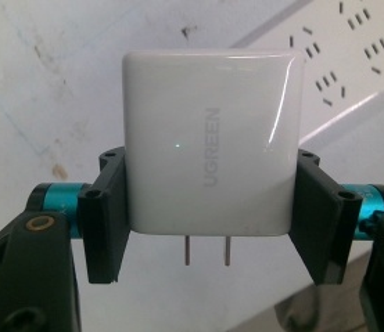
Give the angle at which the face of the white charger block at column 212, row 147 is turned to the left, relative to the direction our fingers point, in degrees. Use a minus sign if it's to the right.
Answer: 0
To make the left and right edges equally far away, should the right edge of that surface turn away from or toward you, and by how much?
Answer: Turn it toward me by 6 deg
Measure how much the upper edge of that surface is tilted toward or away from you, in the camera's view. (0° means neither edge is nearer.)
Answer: Toward by 10 deg
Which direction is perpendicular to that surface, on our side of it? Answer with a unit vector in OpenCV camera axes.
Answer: x=0.03, y=0.23, z=-0.97
